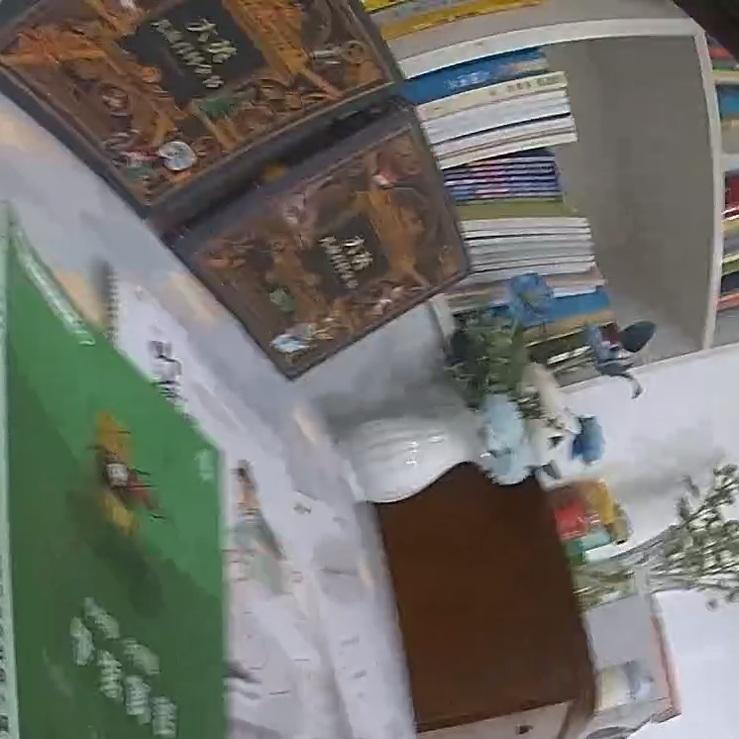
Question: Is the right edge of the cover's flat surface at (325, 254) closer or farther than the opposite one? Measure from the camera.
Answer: Farther.

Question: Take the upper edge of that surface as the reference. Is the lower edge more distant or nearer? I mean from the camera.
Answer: More distant.

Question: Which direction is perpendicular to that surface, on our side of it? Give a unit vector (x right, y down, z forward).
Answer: [0.46, 0.60, -0.65]

